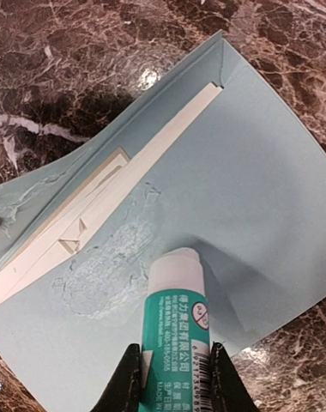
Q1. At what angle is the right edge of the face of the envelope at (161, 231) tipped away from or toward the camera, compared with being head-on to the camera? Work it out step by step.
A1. Normal (right, down, forward): x=-0.29, y=0.11, z=-0.95
Result: 17° toward the camera.

